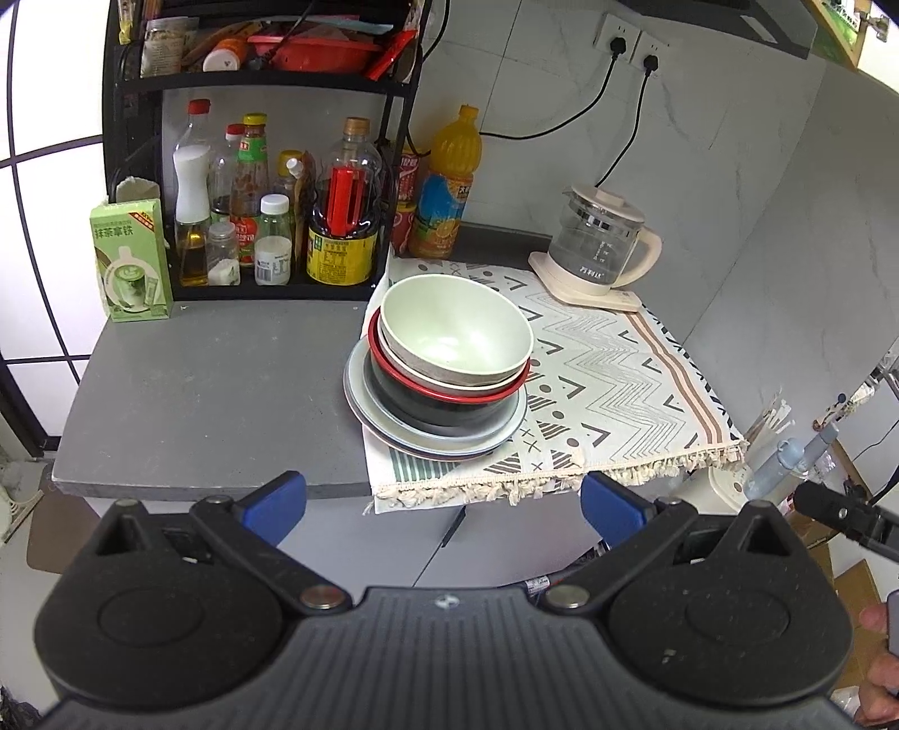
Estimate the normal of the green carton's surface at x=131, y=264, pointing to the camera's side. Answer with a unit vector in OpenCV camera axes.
(0.30, 0.70, -0.64)
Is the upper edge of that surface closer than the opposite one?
Yep.
